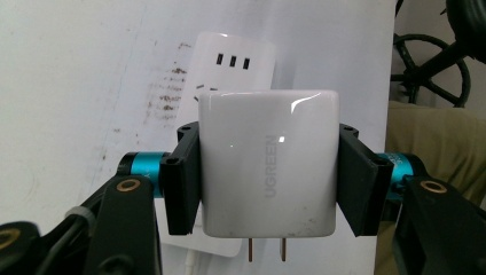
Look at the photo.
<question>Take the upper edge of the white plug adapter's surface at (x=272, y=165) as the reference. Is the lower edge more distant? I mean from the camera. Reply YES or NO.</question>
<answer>YES</answer>
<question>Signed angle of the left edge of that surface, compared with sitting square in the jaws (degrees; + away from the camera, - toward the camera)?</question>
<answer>3</answer>
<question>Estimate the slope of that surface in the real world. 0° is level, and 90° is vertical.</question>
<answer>18°</answer>
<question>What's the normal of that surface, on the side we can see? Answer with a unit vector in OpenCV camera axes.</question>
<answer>[-0.05, 0.11, -0.99]</answer>
